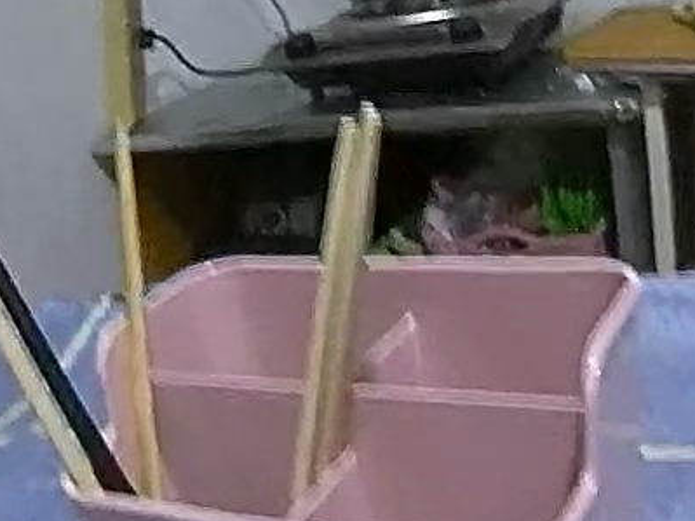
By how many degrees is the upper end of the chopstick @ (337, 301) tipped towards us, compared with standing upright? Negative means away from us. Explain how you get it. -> Ends: upper (362, 103); lower (312, 499)
Axis, lower to upper (right, down, forward): [0.12, -0.94, -0.31]
Up: [-0.18, -0.92, -0.34]
Result: 0
